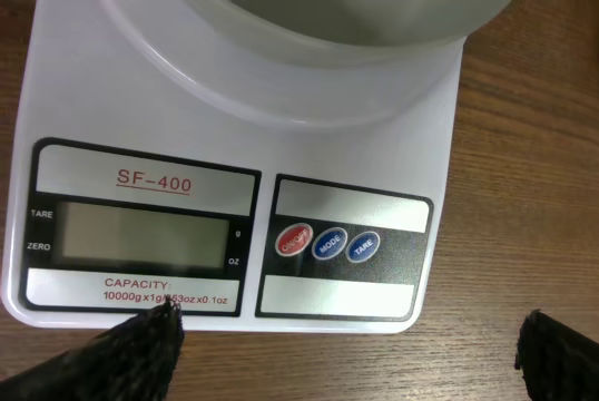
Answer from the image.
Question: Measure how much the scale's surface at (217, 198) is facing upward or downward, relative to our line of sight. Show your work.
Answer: Normal (right, down, forward): [0.17, 0.11, -0.98]
Result: Down by 6°

